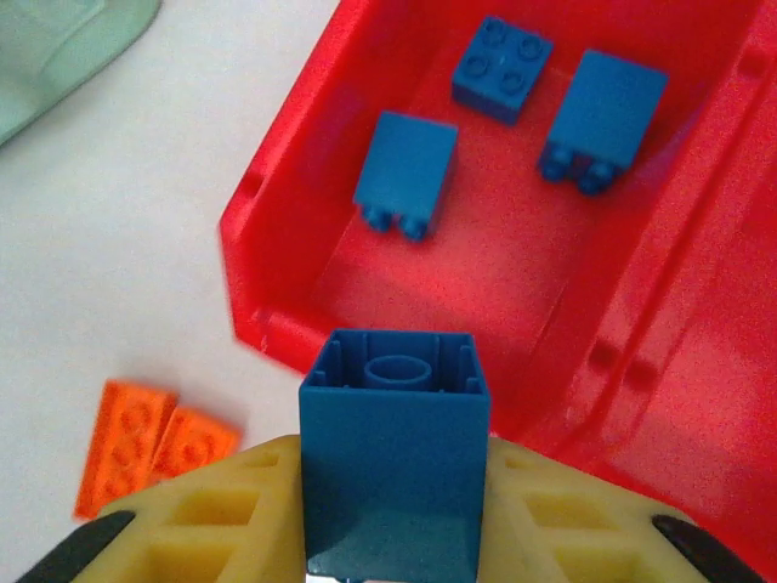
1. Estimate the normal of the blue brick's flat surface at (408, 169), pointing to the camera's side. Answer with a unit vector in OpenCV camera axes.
[-0.13, -0.08, -0.99]
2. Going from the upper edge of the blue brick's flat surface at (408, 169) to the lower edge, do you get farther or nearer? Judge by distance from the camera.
nearer
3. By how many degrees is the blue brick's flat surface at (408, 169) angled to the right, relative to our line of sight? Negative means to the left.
-5
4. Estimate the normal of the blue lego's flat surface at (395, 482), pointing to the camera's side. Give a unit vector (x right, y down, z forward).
[-0.09, 0.21, -0.97]
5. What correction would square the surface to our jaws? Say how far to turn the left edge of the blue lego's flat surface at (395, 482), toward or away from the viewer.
turn it 5° toward the viewer
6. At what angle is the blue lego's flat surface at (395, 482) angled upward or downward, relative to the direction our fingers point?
15° upward
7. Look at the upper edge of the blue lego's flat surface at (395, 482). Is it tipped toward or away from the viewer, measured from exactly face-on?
toward the viewer
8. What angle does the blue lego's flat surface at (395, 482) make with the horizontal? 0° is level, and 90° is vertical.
18°
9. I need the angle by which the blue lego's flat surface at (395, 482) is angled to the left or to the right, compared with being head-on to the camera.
5° to the left
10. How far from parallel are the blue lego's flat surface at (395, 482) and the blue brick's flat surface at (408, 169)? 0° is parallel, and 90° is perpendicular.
17°
